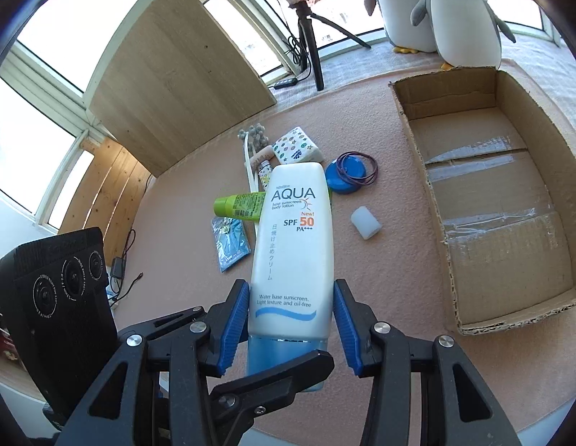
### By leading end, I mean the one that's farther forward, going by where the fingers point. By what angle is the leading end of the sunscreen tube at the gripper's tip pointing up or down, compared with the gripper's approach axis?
51° up

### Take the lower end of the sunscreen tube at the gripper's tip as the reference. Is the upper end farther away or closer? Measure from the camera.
Farther away

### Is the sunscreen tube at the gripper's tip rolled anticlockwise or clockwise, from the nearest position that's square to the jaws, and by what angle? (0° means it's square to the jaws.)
5° clockwise

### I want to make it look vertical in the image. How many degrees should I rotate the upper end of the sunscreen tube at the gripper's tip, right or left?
Turn it 4° left

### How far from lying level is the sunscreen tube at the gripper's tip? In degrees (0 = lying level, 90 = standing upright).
1°

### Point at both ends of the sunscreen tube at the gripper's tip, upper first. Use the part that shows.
(299, 161) and (283, 379)

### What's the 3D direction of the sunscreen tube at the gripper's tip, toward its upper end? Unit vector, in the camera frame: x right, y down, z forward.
x=0.07, y=-0.90, z=0.43

